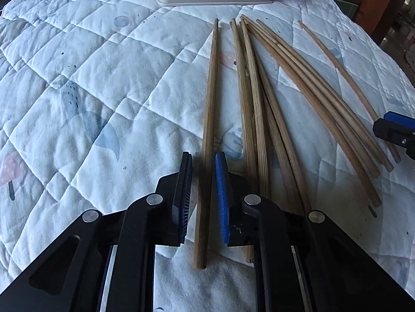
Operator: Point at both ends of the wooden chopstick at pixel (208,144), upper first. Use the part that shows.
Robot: (216,18) and (198,269)
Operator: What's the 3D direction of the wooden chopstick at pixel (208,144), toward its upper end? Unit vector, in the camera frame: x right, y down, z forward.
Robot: (0.06, -0.90, 0.42)
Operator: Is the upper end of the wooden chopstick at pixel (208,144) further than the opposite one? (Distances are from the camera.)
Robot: yes
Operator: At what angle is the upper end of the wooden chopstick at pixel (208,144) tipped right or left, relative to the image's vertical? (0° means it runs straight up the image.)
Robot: 4 degrees right
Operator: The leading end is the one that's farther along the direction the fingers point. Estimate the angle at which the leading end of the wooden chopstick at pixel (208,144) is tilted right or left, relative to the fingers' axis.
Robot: 5 degrees right
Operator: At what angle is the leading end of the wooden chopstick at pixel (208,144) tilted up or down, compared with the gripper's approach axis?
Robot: 36 degrees up
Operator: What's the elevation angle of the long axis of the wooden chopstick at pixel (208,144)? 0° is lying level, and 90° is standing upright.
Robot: 1 degree
